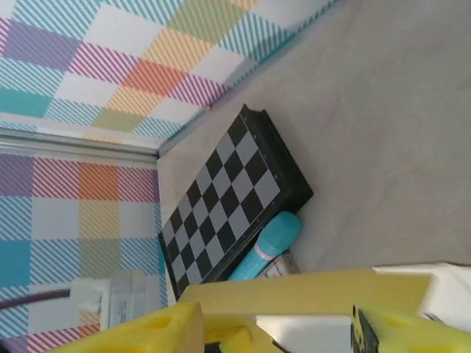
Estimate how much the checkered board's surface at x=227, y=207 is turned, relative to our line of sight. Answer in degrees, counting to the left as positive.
55
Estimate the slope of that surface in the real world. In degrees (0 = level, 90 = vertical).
0°
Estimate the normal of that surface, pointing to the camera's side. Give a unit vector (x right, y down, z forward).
[-0.80, -0.09, -0.59]
